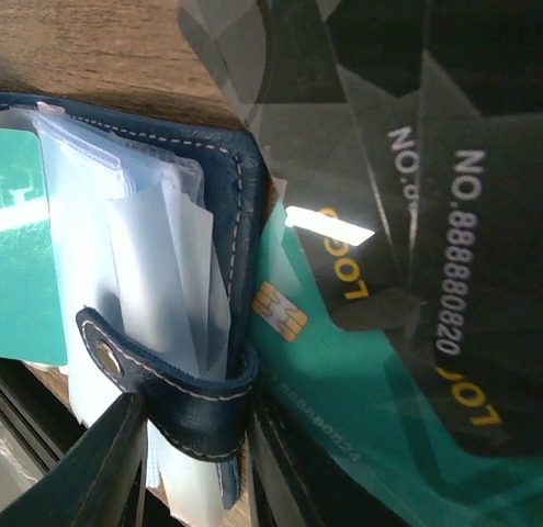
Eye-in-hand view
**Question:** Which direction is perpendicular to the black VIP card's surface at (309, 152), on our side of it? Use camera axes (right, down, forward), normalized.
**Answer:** (-0.58, 0.34, -0.74)

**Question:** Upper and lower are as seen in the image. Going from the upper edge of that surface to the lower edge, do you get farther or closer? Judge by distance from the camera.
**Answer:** farther

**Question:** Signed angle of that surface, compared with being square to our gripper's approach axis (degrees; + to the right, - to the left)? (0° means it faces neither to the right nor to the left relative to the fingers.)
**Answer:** -45

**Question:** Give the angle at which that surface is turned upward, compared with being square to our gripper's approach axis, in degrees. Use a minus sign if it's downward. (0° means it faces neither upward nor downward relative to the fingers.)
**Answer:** -4

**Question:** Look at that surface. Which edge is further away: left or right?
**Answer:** left

